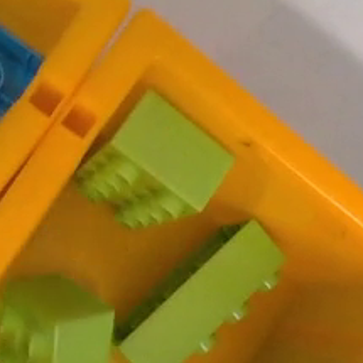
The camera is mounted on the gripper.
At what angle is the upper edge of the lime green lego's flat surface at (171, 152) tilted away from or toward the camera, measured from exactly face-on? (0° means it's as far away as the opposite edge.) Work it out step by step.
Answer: Normal (right, down, forward): x=0.30, y=0.00, z=-0.95
Result: 2 degrees away
